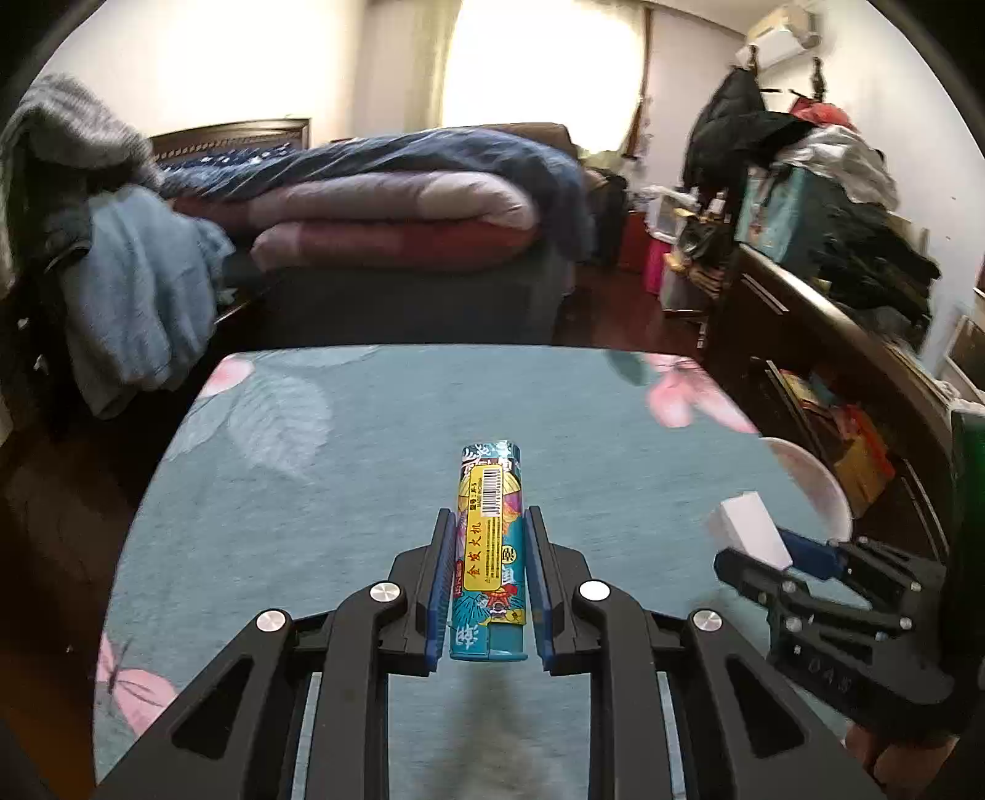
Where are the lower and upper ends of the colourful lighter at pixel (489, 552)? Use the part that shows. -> (489, 662) and (489, 440)
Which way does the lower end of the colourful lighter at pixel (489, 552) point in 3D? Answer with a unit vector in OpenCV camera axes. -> (0.01, 0.67, -0.75)
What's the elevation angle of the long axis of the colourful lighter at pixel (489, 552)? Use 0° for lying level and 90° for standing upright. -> 5 degrees.
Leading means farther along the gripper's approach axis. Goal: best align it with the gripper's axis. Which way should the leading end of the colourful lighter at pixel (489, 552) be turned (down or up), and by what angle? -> Turn it down by 30 degrees.
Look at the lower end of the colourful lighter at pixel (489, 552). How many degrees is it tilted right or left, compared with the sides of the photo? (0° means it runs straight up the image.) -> 0 degrees.
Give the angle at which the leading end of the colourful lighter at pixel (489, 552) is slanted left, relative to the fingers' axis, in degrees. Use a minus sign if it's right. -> -1
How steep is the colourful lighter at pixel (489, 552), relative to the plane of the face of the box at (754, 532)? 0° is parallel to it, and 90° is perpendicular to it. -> 1 degree.
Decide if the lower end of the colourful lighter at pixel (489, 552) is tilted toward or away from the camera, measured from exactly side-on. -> Toward.
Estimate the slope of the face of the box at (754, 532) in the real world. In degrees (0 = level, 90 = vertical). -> 6 degrees.
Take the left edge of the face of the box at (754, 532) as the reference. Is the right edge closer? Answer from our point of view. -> No.
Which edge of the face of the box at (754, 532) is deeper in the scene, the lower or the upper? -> Upper.
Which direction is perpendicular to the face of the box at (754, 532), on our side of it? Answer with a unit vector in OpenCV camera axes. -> (0.10, -0.73, -0.67)
